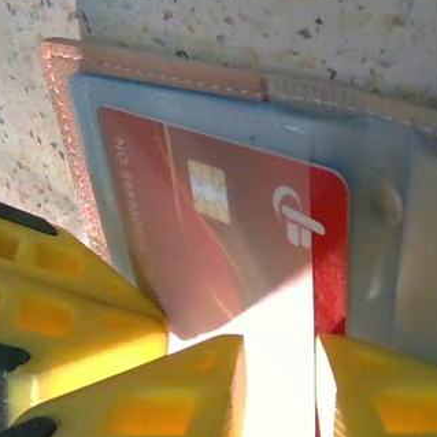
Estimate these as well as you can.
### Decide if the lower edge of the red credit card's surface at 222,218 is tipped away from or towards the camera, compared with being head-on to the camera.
Away

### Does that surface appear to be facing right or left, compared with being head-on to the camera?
Left

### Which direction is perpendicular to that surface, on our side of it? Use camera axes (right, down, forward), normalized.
(-0.68, 0.44, -0.59)

